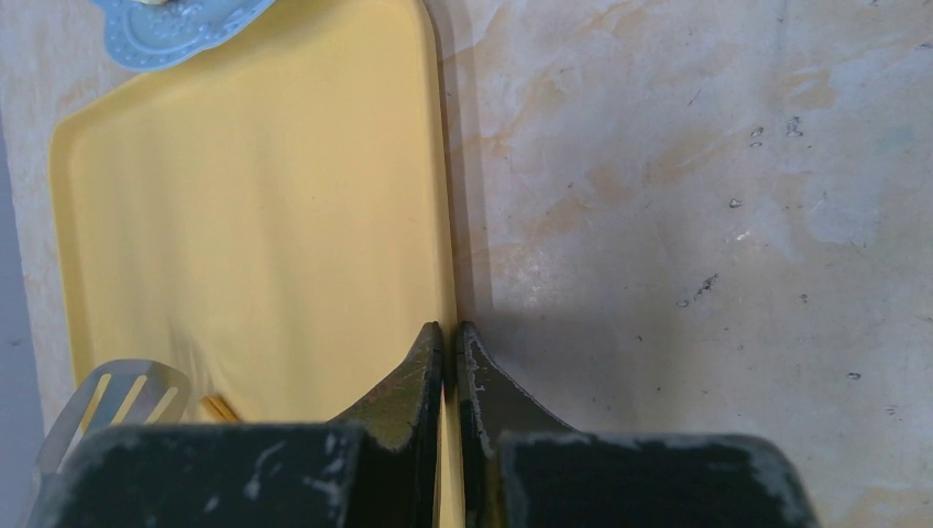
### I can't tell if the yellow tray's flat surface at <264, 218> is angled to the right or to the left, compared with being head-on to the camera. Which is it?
To the left

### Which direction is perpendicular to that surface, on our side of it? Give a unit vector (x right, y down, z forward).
x=-0.54, y=0.09, z=-0.84

